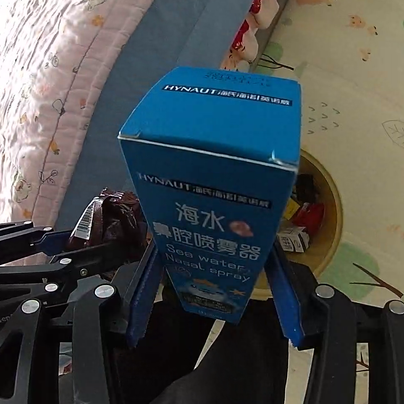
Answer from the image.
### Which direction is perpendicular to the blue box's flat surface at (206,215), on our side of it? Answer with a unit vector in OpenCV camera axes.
(-0.28, 0.74, -0.62)

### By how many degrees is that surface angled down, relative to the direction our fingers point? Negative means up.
30

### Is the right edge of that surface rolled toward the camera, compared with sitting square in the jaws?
yes

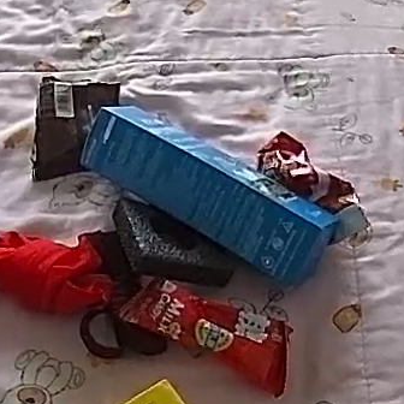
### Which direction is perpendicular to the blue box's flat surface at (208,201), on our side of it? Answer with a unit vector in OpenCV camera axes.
(-0.41, 0.10, -0.91)

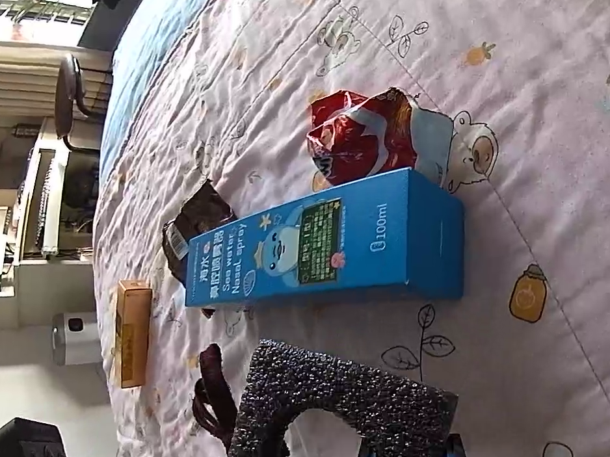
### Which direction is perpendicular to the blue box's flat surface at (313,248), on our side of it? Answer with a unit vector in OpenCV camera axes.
(-0.74, -0.21, -0.64)

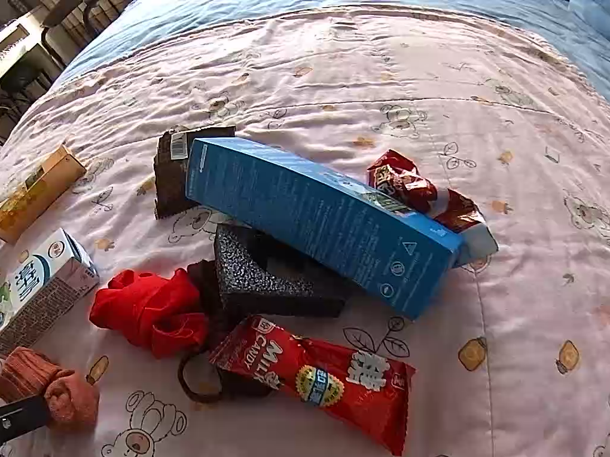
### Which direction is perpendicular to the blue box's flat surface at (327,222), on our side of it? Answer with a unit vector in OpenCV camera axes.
(-0.50, 0.15, -0.85)

